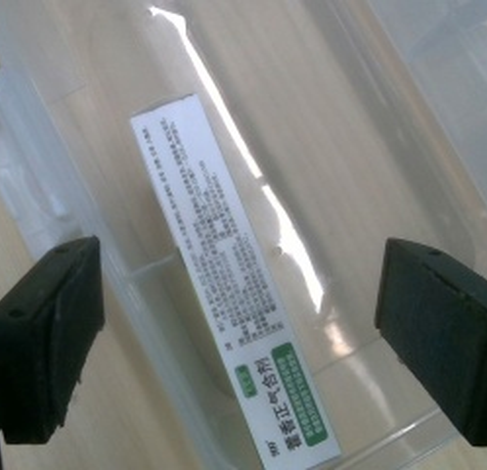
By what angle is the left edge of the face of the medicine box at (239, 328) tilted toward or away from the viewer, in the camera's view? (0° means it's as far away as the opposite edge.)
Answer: 2 deg toward.
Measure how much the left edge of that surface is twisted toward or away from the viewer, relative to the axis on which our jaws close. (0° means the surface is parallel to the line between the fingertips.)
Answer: 4 deg away.
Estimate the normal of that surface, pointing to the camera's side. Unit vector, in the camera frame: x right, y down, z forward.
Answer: [0.04, -0.08, -1.00]
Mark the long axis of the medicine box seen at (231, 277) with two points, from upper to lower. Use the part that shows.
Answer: (164, 103) and (306, 469)
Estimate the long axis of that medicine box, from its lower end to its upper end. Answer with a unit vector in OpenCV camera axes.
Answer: [-0.37, -0.93, 0.06]
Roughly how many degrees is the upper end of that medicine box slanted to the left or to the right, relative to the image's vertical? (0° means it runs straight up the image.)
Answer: 21 deg left.
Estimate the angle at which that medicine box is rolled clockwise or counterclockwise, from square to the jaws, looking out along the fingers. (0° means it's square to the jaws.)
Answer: 23 deg CCW.
